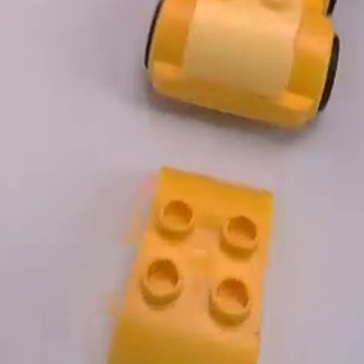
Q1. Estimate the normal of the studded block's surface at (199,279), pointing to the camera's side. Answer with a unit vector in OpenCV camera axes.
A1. x=0.06, y=-0.51, z=-0.86

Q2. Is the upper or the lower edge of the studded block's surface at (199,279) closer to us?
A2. lower

